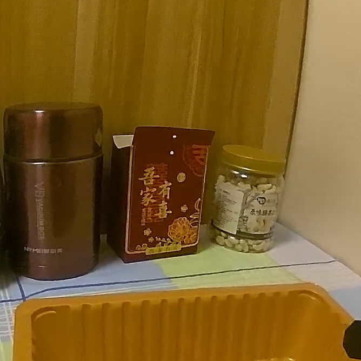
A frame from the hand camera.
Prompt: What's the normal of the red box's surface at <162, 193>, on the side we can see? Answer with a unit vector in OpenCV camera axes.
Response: x=0.49, y=0.26, z=-0.83

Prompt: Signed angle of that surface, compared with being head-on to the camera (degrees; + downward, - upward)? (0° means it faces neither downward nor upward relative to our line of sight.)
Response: 19

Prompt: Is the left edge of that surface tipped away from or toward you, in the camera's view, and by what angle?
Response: Toward me by 29 degrees

